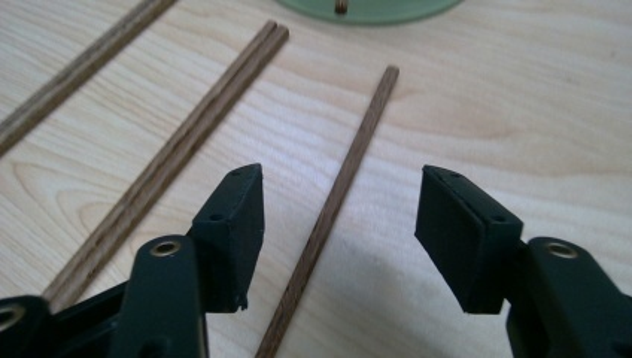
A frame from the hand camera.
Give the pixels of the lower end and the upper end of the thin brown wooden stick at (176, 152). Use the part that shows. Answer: (49, 308) and (282, 24)
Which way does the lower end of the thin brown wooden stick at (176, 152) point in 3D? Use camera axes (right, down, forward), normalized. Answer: (-0.47, 0.80, -0.38)
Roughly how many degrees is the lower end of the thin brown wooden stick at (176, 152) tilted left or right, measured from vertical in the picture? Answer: 39° left
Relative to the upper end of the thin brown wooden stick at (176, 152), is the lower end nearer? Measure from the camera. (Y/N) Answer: Y
